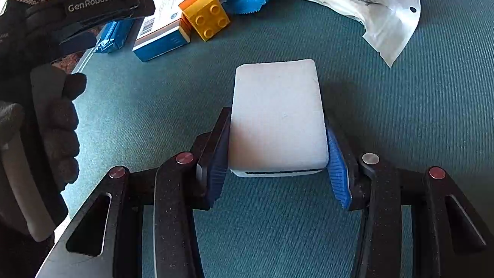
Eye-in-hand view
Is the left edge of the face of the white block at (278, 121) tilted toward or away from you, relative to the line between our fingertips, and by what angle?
7 deg away
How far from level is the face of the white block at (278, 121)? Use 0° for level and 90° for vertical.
10 deg
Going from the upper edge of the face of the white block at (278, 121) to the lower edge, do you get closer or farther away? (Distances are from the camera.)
closer
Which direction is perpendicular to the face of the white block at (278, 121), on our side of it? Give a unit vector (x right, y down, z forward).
(-0.22, -0.34, -0.92)
